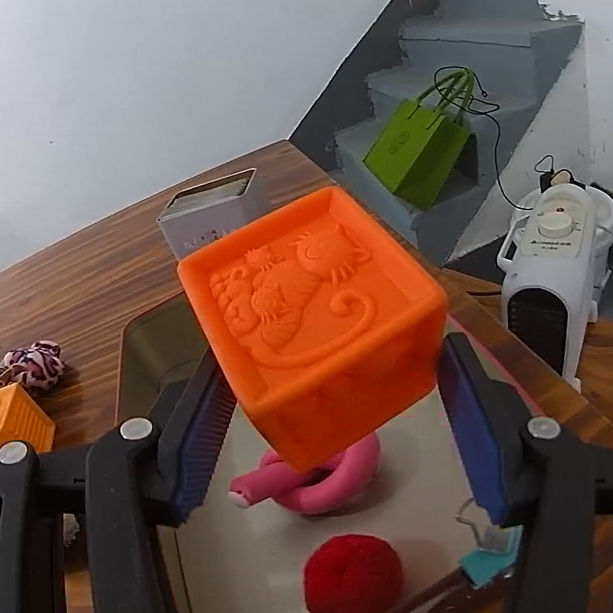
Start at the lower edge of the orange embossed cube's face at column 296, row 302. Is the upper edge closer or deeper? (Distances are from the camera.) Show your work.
Normal (right, down, forward): (-0.18, -0.59, -0.79)
Result: deeper
